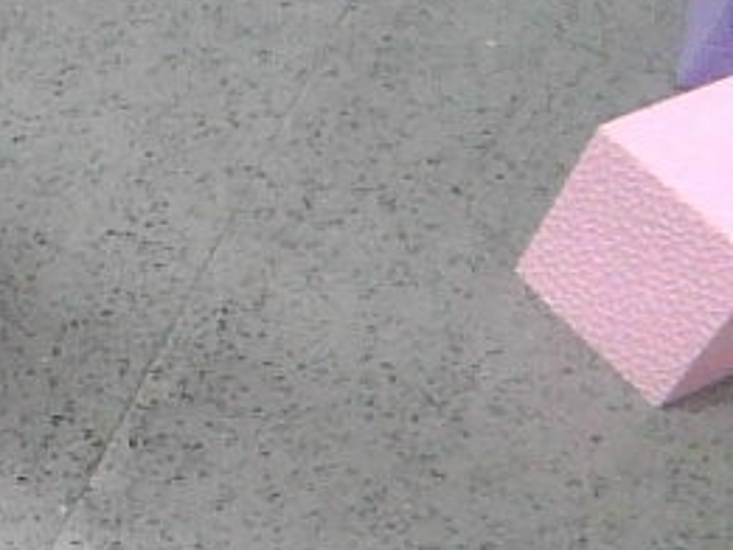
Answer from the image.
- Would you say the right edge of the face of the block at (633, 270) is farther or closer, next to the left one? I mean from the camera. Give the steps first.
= Normal (right, down, forward): [-0.74, 0.31, -0.59]
Result: closer
